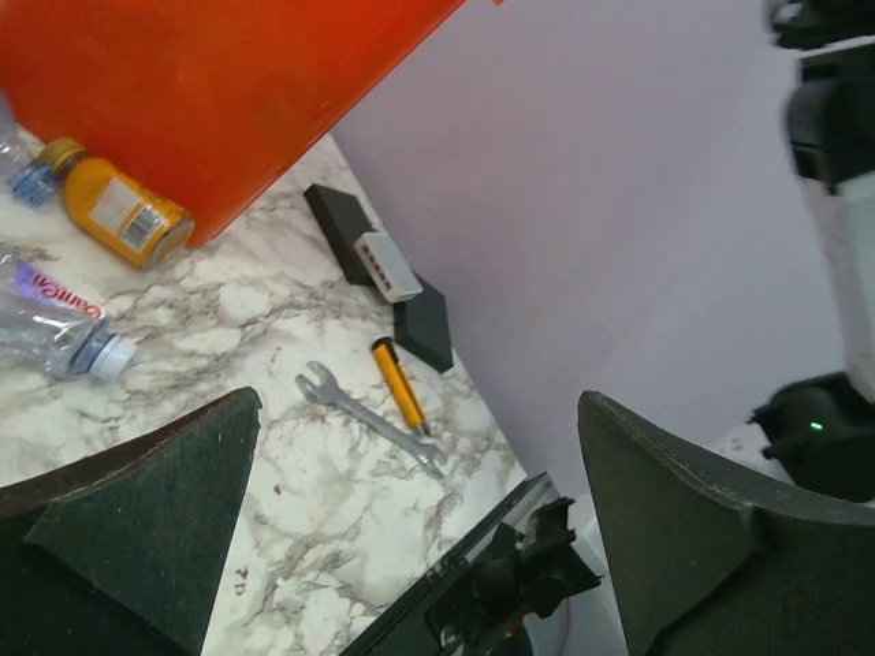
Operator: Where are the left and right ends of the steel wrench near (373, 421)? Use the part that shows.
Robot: (299, 373) and (448, 469)
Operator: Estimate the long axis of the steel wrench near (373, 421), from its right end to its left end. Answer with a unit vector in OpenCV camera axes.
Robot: (-0.67, -0.56, -0.49)
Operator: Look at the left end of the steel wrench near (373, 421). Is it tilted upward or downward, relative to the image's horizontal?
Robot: up
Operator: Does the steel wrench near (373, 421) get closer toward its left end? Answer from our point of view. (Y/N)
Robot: Y
